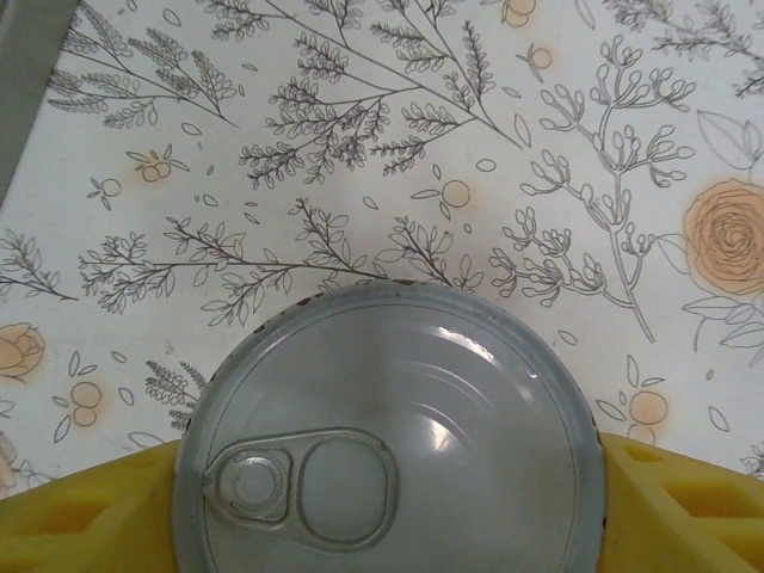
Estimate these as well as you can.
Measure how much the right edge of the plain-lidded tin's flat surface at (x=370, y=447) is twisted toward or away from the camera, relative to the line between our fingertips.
away from the camera by 3 degrees
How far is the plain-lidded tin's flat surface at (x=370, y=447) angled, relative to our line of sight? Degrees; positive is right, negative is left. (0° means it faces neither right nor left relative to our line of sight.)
1
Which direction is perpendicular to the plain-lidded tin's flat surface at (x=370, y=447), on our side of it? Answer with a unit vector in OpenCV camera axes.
(0.05, -0.08, -1.00)
